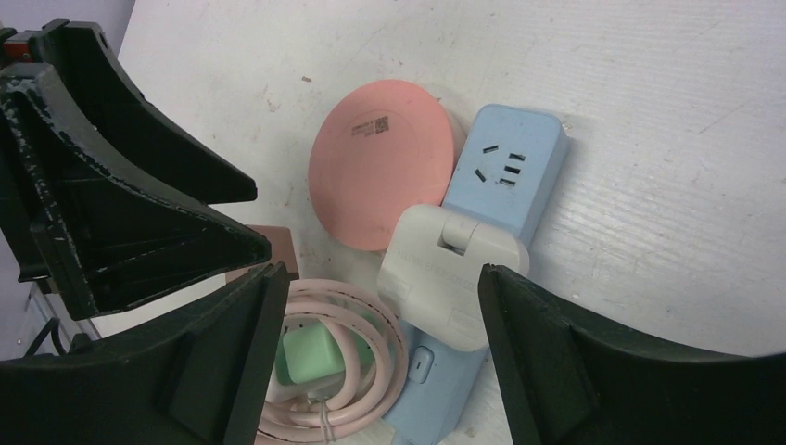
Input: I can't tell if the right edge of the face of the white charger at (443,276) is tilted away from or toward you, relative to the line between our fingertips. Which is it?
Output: Toward me.
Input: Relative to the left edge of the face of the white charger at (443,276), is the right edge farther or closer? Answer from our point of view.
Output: Closer.
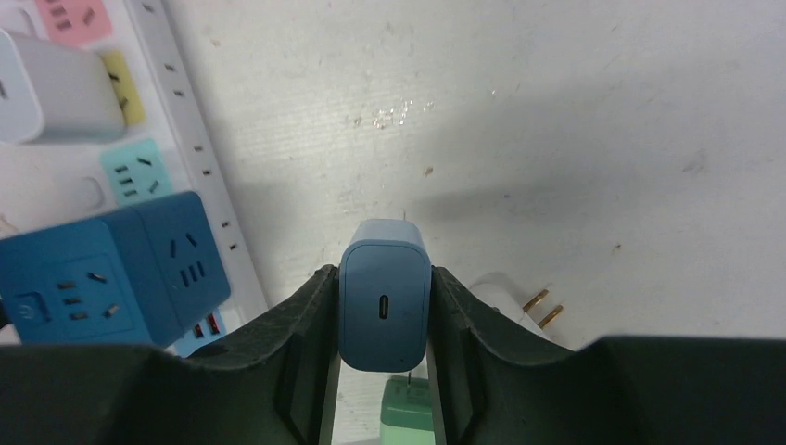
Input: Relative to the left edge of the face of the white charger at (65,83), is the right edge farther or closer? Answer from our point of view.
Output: Farther.
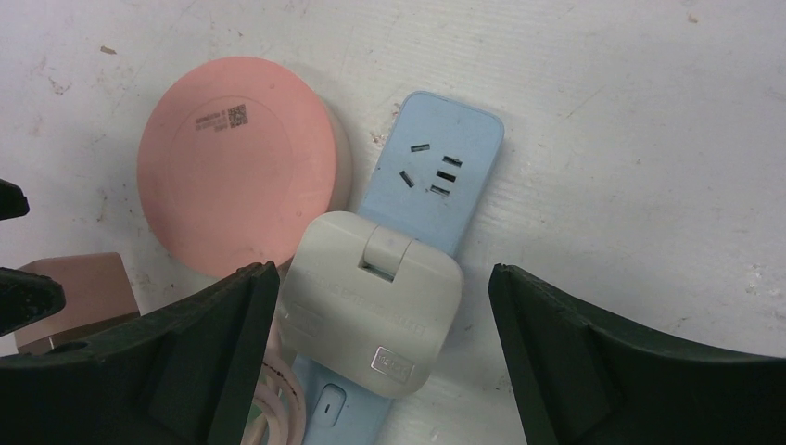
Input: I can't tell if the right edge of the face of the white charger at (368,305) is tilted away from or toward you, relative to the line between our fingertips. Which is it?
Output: Toward me.
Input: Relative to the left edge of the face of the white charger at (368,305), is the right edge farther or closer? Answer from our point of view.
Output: Closer.
